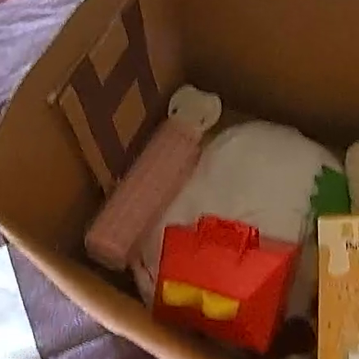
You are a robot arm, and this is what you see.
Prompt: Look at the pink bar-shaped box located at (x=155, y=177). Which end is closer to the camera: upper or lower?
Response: Lower.

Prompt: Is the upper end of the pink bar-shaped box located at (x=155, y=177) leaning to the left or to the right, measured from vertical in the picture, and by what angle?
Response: Right by 32°.

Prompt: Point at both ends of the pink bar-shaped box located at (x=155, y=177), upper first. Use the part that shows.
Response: (x=210, y=90) and (x=102, y=265)

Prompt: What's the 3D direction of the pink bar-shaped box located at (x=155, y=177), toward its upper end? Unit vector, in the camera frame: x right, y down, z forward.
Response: (0.43, -0.73, 0.53)

